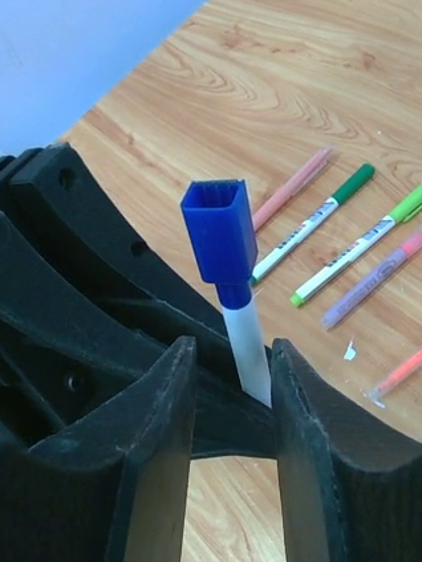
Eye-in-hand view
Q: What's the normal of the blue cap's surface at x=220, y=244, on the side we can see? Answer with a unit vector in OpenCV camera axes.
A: [-0.13, 0.66, -0.74]
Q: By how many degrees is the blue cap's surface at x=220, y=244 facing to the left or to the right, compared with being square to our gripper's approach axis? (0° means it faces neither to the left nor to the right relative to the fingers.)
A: 5° left.
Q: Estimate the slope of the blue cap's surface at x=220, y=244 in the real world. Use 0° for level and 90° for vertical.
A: 72°.
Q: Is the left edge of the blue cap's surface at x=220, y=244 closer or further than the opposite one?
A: Further.
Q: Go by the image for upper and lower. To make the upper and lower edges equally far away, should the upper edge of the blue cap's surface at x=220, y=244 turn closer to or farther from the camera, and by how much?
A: Turn it 38° farther from the camera.
